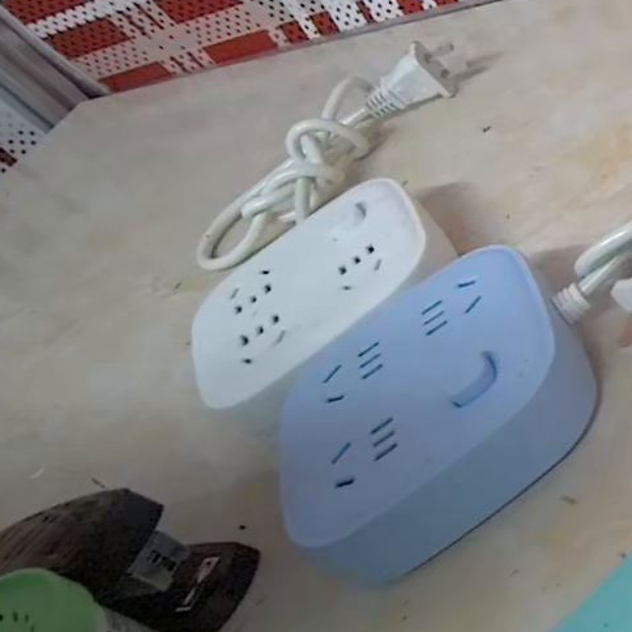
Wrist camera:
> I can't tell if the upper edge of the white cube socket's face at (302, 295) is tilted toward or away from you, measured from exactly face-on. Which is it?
away
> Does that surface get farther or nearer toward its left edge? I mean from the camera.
farther
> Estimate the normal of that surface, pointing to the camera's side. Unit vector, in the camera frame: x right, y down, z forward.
(-0.65, -0.62, -0.44)
